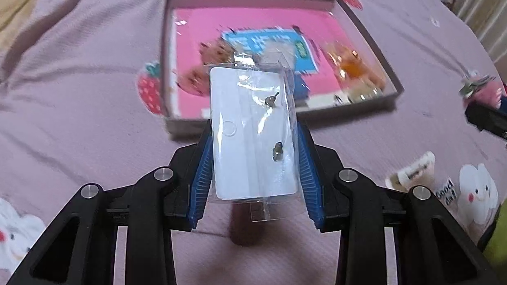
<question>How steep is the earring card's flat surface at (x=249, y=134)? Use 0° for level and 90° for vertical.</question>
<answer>8 deg</answer>
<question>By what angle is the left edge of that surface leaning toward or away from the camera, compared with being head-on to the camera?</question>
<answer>7 deg toward</answer>
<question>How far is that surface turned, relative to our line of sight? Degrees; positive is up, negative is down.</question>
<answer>18</answer>
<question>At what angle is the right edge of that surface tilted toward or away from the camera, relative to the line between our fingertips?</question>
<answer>7 deg away</answer>
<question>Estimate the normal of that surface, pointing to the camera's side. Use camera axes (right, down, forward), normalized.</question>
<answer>[0.13, -0.28, -0.95]</answer>
